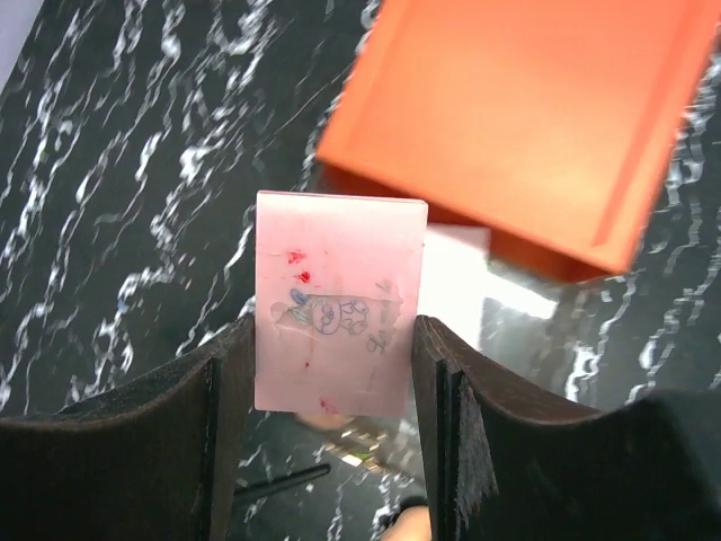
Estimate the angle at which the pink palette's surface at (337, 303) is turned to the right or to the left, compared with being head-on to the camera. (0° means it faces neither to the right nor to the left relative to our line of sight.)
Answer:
to the left by 3°
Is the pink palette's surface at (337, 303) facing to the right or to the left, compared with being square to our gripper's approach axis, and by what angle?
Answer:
to the left by 1°
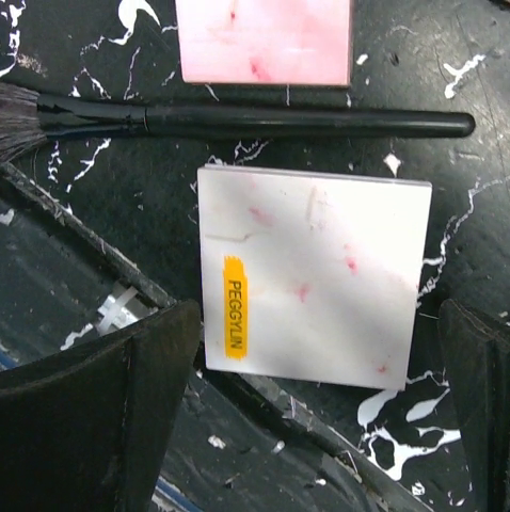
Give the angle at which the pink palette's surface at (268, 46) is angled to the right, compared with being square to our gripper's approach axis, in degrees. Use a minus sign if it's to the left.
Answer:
-8
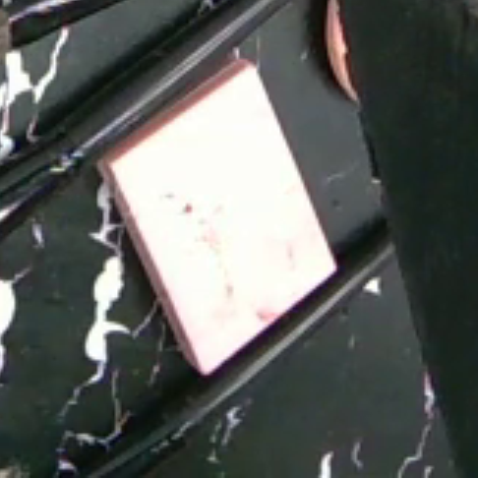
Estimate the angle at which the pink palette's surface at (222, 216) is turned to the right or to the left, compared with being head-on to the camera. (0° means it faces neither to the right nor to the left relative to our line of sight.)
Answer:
to the right by 36°
